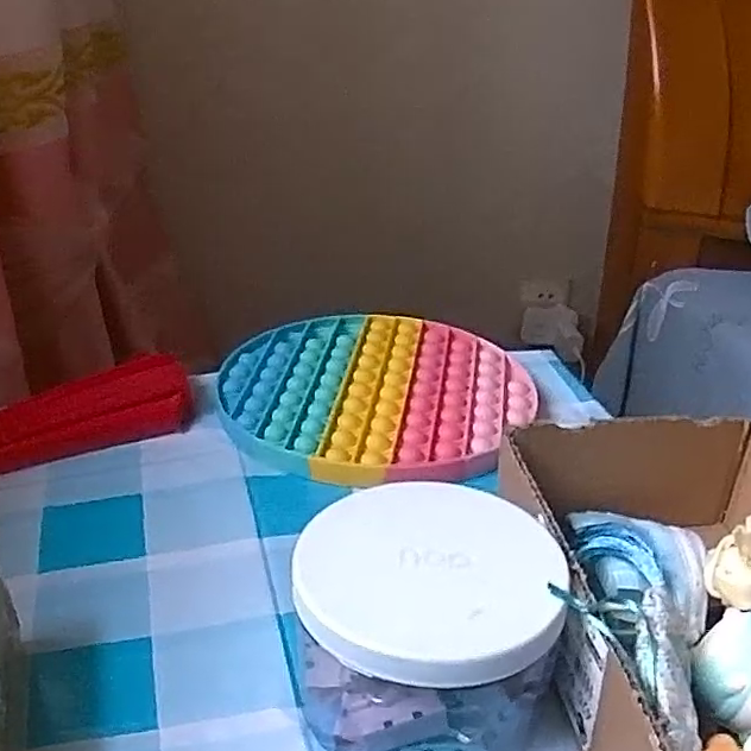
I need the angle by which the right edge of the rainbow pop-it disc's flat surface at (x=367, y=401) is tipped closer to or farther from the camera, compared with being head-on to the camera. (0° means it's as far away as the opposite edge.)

3° farther from the camera.

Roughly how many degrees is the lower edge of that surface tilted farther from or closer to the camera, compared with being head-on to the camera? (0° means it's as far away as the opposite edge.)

60° closer to the camera.

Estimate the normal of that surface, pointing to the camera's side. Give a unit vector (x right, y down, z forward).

[0.03, -0.88, -0.47]

